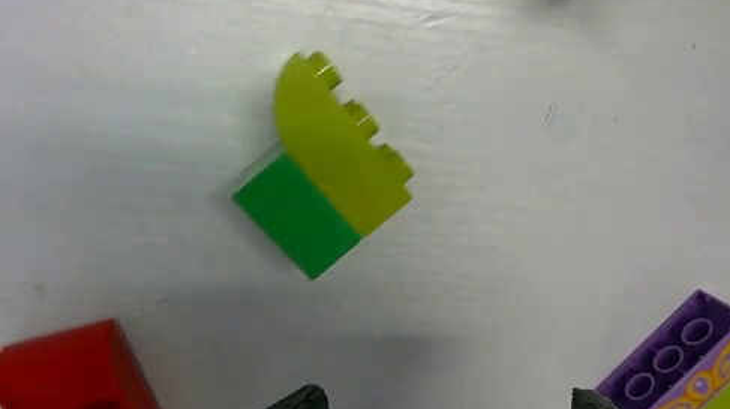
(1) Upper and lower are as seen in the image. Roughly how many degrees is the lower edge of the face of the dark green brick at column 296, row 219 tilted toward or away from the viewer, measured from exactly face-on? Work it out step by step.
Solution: Normal (right, down, forward): (0.10, 0.21, -0.97)
Result: Away from the viewer by 14°.
